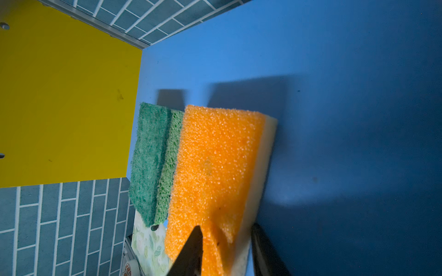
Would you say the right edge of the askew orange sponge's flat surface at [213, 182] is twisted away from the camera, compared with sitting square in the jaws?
Nope.
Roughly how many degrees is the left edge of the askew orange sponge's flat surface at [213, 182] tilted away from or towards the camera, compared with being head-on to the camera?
46° away from the camera.
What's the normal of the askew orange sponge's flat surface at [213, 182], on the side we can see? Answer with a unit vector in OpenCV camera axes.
x=-0.67, y=-0.08, z=-0.73
